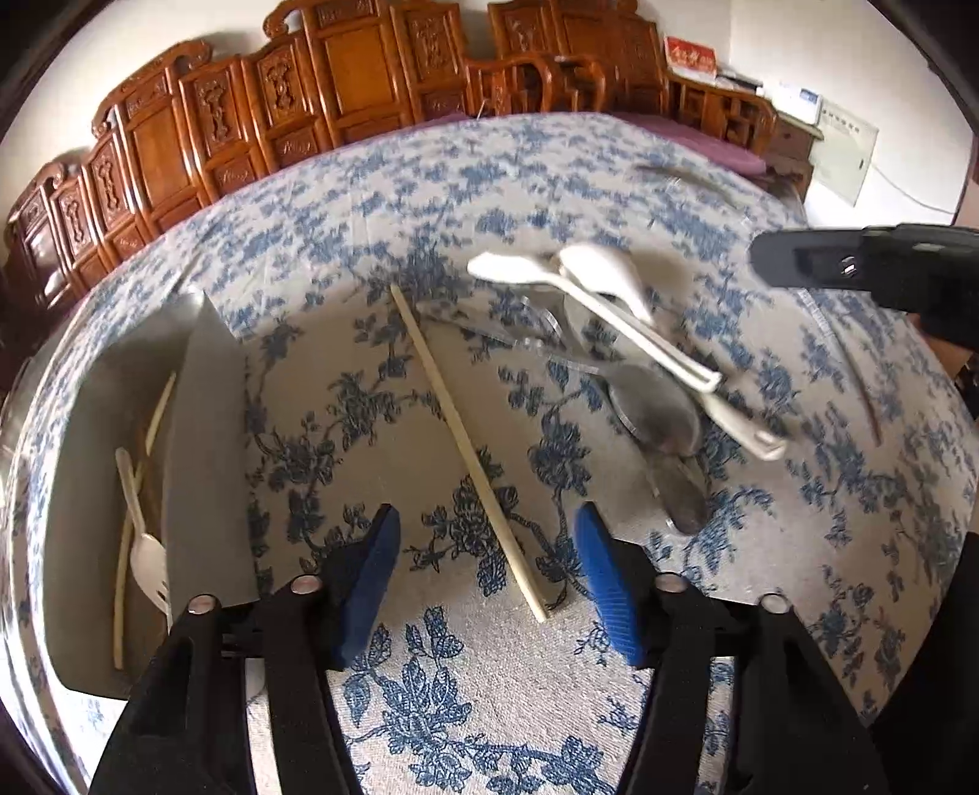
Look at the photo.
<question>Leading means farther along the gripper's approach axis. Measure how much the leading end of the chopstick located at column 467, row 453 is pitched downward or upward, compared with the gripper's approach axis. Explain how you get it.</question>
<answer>Ends: upper column 395, row 282; lower column 545, row 621
Axis, lower to upper (right, down, forward): (-0.39, -0.73, 0.56)
Fingers: (-0.01, -0.22, 0.98)
Result: Upward by 40 degrees</answer>
